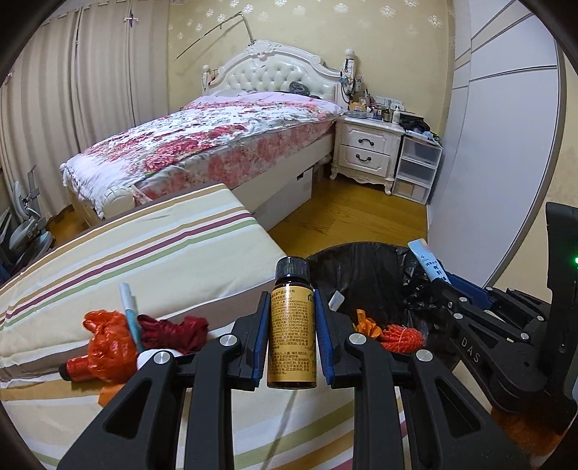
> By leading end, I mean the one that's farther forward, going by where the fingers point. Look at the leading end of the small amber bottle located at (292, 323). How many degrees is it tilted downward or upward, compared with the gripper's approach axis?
38 degrees up.
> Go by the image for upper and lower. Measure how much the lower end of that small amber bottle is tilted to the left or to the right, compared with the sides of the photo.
1 degree left.
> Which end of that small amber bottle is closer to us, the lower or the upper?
Lower.
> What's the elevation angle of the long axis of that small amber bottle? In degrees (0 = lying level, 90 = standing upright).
12 degrees.
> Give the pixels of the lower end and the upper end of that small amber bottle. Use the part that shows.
(291, 389) and (293, 256)
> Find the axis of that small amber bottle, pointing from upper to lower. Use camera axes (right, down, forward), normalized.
x=-0.02, y=0.79, z=-0.62
